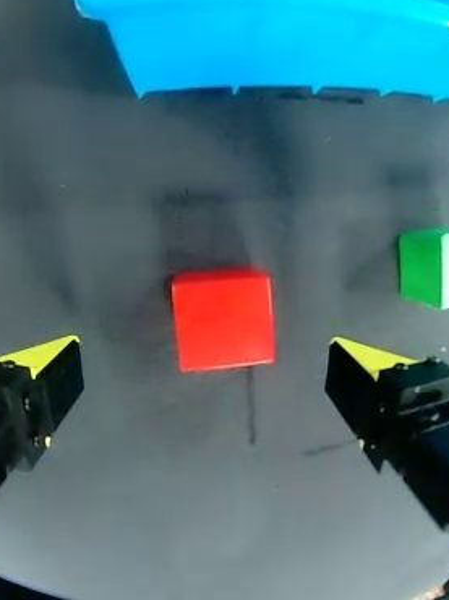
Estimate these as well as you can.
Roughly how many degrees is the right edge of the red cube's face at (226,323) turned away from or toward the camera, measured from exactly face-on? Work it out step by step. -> Normal (right, down, forward): x=0.11, y=0.19, z=-0.98
Result: 7 degrees away
